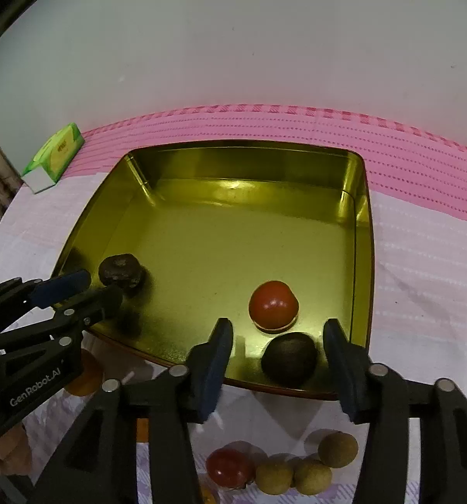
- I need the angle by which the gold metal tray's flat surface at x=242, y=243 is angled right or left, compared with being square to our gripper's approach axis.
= Left by 4°
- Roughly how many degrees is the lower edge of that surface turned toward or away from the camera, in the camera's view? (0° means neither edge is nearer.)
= Toward by 33°
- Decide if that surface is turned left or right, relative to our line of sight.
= Left
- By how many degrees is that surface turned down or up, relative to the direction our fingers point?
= Up by 42°
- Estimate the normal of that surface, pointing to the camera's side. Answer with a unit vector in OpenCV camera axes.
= [-0.21, -0.50, -0.84]
